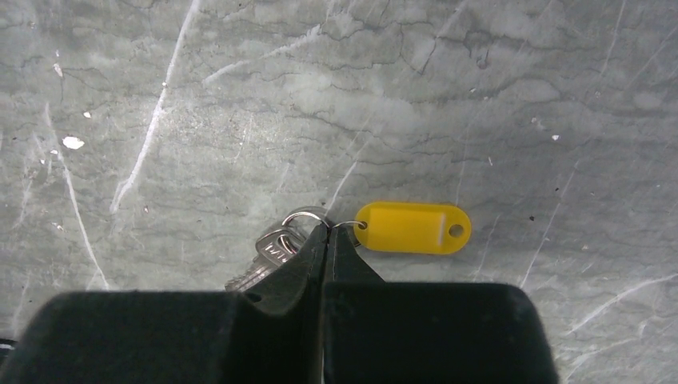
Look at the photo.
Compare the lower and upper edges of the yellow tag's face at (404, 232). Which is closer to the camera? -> Upper
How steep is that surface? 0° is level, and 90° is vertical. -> 6 degrees
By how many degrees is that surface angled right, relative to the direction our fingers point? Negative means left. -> -4
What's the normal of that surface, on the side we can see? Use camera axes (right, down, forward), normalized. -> x=-0.08, y=0.37, z=-0.93
